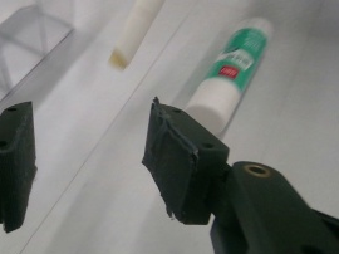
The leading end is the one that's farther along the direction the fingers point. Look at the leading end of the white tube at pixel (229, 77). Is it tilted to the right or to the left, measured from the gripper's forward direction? Right
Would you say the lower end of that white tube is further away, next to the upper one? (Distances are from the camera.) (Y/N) N
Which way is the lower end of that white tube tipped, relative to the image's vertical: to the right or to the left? Left
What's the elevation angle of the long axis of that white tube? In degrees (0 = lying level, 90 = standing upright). 1°
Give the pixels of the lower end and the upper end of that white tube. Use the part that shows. (200, 127) and (263, 19)
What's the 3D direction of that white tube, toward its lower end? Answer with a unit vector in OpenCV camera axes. (-0.42, 0.69, -0.59)
